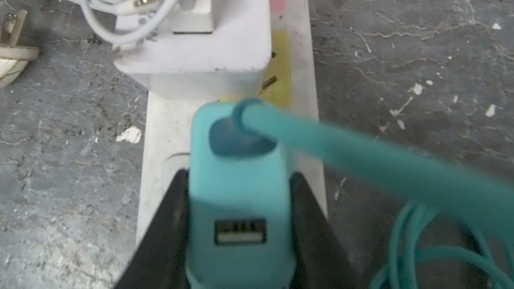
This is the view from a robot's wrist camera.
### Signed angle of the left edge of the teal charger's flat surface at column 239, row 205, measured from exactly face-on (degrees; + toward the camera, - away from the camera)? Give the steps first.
Normal (right, down, forward): (0.01, 0.05, -1.00)
Result: -3

